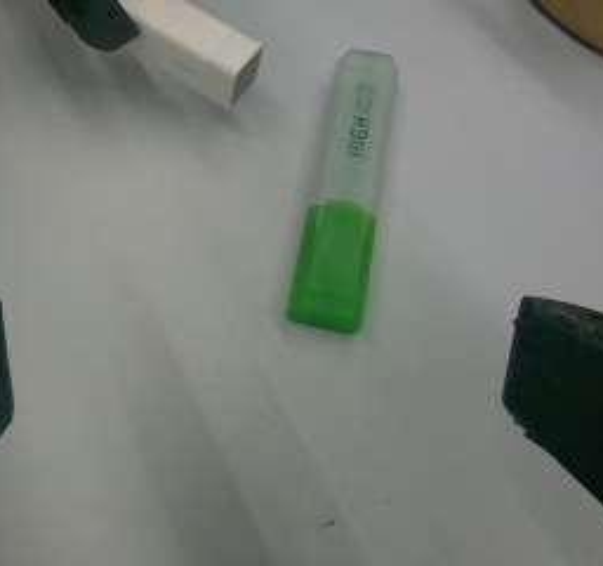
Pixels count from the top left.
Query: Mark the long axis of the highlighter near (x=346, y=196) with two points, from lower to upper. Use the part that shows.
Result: (x=321, y=328) and (x=374, y=51)
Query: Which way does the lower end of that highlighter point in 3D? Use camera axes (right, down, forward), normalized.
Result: [-0.19, 0.88, -0.44]
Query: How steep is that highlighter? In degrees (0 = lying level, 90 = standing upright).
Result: 1°
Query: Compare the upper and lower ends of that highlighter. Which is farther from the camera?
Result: the upper end
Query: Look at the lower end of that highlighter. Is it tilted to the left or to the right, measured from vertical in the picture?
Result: left
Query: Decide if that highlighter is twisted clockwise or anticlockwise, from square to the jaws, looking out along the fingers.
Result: clockwise
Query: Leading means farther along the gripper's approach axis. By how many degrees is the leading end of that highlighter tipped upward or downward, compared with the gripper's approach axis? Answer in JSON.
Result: {"direction": "up", "degrees": 47}
